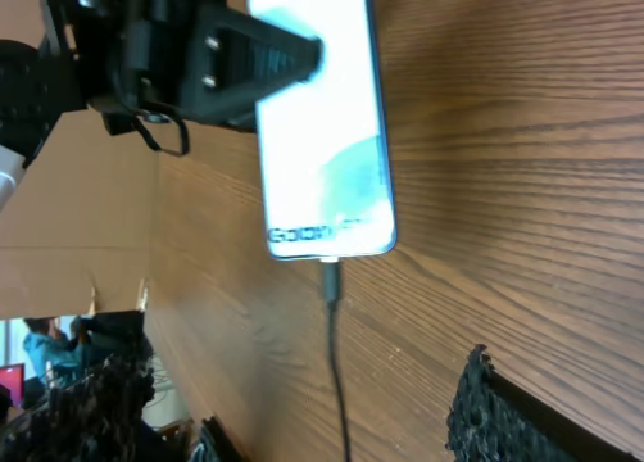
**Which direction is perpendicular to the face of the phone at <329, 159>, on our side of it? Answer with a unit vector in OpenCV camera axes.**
x=-0.52, y=0.07, z=-0.85

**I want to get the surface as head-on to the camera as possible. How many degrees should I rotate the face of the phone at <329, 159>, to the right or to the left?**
turn it to the right by 30 degrees

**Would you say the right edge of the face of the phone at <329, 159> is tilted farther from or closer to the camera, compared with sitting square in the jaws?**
closer to the camera

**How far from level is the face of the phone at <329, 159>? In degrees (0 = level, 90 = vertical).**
20 degrees

